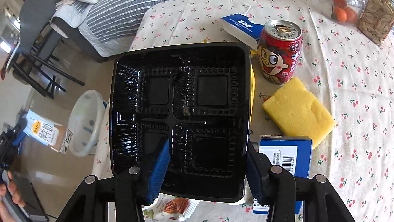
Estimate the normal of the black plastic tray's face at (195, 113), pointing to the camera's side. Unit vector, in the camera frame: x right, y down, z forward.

(-0.31, -0.09, -0.95)

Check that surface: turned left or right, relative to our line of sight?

Left

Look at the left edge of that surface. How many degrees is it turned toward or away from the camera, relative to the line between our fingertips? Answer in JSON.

{"direction": "away", "degrees": 15}

